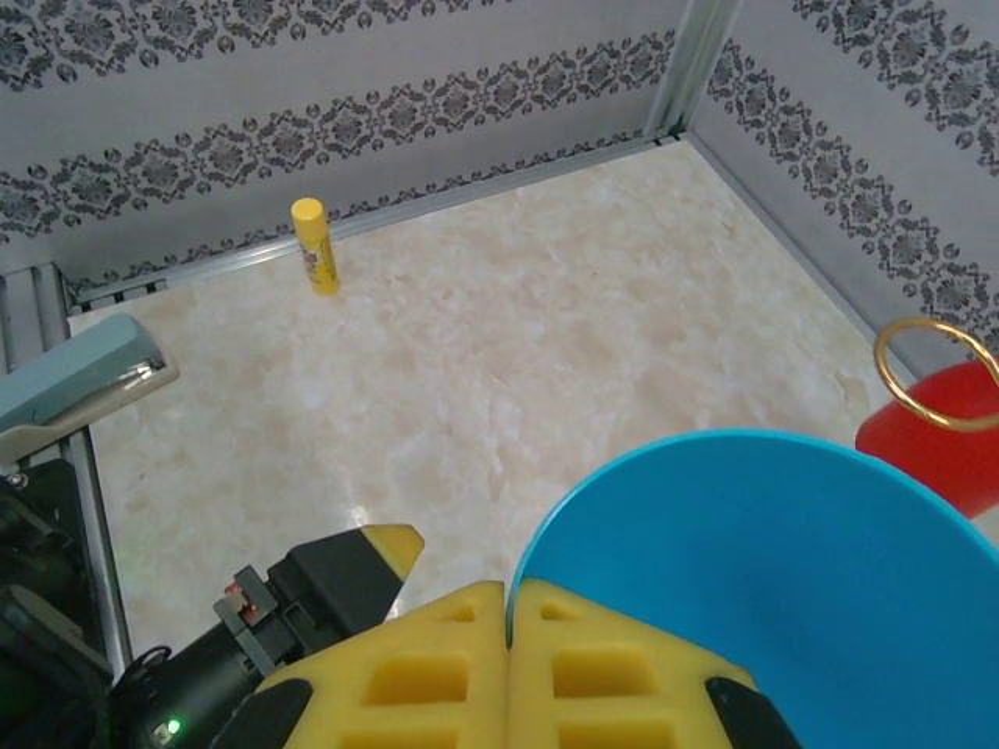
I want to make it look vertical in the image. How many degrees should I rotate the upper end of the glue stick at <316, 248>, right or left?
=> turn it right by 15 degrees
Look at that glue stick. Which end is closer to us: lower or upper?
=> upper
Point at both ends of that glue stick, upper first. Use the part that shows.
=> <303, 197> and <329, 296>
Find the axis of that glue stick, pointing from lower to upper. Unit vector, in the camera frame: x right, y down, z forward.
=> [0.07, -0.52, -0.85]
